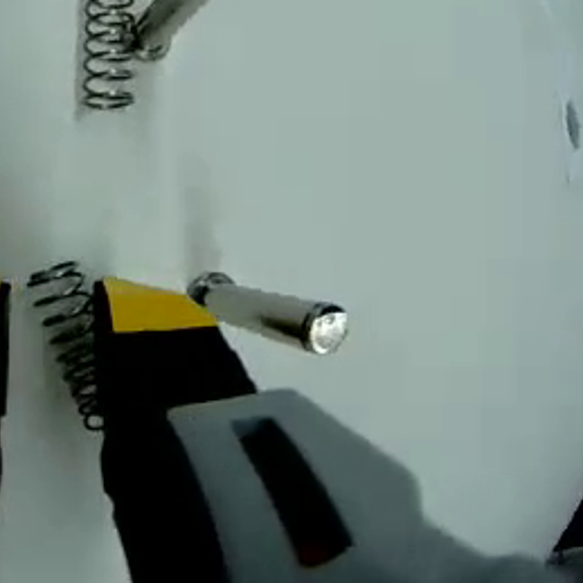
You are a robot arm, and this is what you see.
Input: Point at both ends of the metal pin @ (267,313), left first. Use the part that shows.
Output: (189,285) and (345,337)
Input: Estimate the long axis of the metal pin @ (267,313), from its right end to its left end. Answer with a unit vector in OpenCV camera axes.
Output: (-0.60, -0.17, 0.78)
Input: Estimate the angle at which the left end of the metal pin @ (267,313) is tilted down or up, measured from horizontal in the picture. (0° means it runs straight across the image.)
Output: 19 degrees up
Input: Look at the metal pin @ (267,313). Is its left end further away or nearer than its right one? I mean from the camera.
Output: Further away
